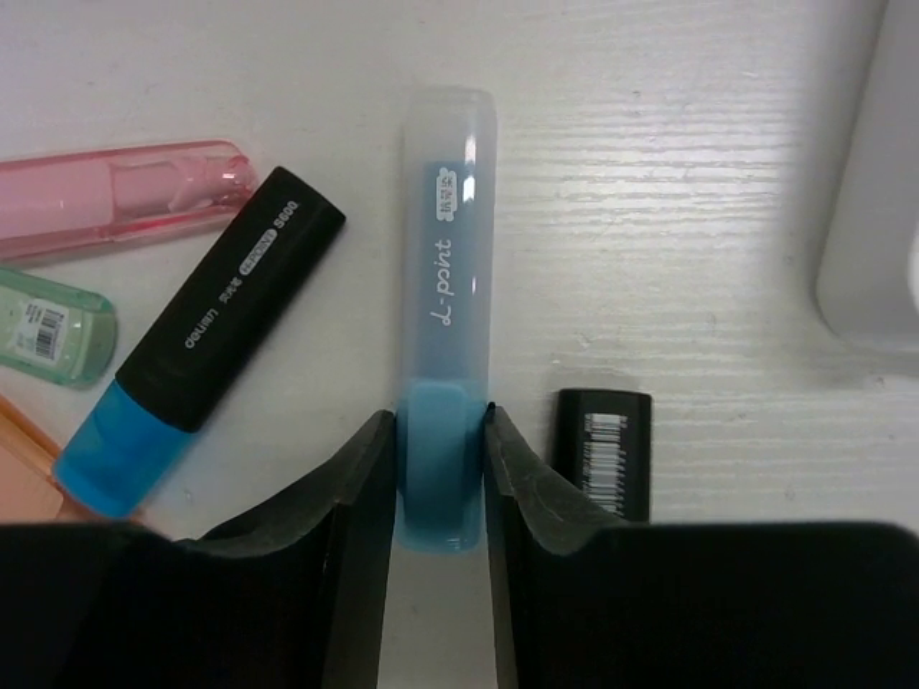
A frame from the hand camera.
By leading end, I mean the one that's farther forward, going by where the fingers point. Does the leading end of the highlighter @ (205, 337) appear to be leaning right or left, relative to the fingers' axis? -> Right
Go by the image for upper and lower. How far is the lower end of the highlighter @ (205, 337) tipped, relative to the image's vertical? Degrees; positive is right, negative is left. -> -36
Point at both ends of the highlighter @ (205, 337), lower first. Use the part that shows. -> (84, 507) and (312, 188)
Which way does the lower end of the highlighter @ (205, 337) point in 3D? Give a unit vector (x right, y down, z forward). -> (-0.60, 0.80, 0.03)
